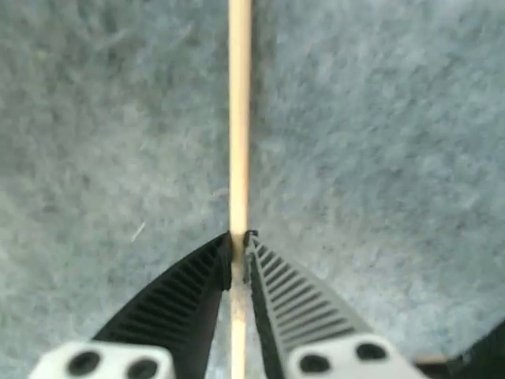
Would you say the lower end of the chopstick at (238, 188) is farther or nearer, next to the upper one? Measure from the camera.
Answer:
farther
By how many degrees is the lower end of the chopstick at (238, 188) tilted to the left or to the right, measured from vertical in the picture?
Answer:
1° left
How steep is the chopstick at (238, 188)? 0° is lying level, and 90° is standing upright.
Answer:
2°
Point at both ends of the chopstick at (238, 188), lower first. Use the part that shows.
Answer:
(236, 378) and (240, 0)
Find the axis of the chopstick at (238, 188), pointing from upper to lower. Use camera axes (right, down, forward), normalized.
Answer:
[-0.03, 0.90, 0.44]
